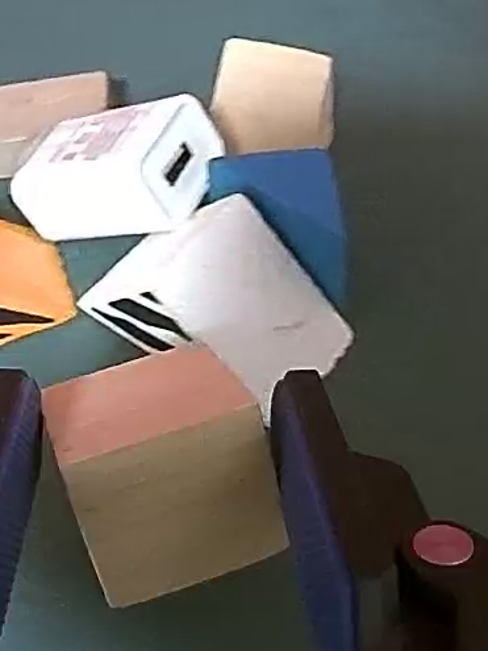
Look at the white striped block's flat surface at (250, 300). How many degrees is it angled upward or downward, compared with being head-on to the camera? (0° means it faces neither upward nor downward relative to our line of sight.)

8 degrees upward.

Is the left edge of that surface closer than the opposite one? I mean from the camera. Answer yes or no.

Yes.

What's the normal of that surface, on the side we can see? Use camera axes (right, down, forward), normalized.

(0.50, -0.09, -0.86)

